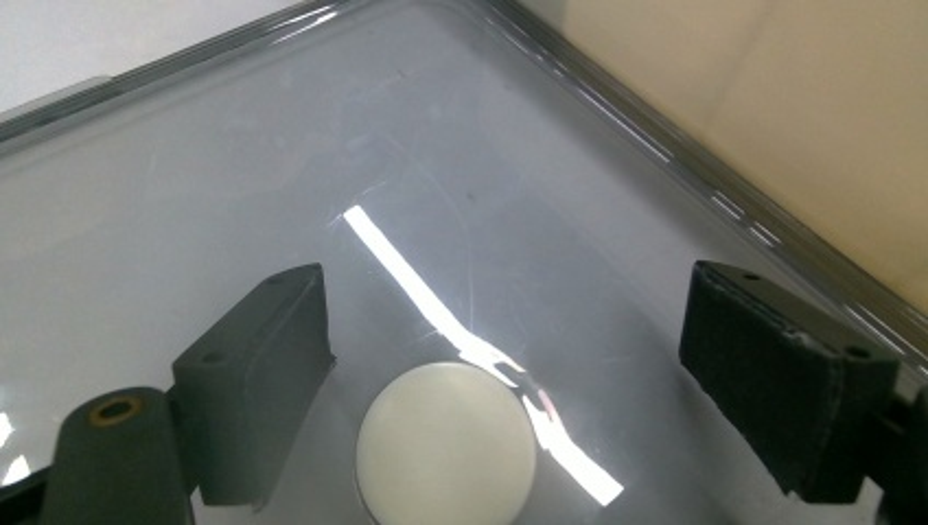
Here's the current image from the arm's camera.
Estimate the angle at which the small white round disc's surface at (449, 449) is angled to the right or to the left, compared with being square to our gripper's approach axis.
0 degrees

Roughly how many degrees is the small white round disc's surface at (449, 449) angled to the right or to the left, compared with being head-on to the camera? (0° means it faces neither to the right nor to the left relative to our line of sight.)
1 degree left

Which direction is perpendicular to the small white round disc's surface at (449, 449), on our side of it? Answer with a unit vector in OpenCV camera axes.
x=0.01, y=-0.47, z=-0.88

